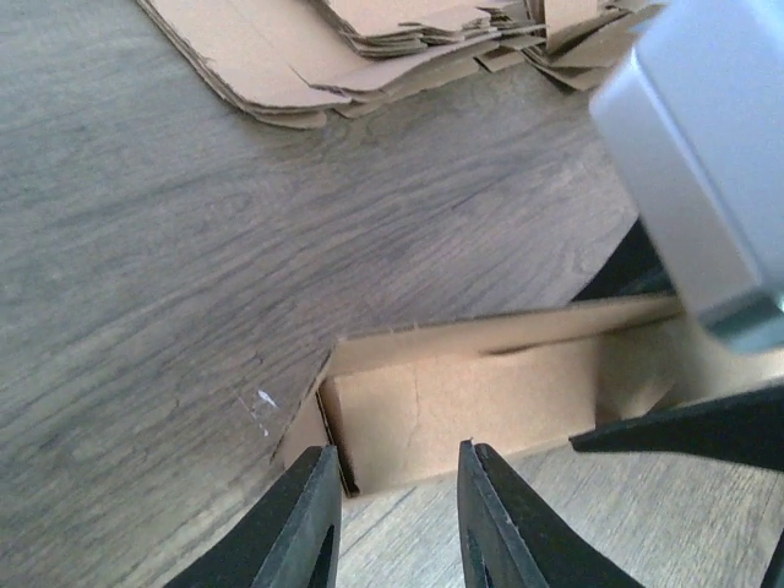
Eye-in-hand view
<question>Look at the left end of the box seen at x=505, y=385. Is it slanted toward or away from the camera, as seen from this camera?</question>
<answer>Toward</answer>
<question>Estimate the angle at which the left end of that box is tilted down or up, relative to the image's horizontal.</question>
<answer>Down by 11 deg</answer>
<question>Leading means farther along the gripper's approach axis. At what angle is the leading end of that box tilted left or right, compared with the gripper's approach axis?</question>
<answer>Right by 69 deg</answer>
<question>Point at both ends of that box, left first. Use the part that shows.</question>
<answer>x=276, y=430 and x=775, y=330</answer>
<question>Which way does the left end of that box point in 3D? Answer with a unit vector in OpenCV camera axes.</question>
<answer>(-0.93, 0.10, -0.34)</answer>
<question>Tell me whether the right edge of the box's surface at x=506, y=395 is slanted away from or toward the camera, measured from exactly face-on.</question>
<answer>Away</answer>
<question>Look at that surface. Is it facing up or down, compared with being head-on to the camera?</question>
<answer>Up</answer>
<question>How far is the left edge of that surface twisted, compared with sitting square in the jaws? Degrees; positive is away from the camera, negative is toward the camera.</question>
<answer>-18</answer>
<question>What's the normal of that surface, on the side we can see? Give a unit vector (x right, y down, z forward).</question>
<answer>(0.29, -0.36, -0.89)</answer>
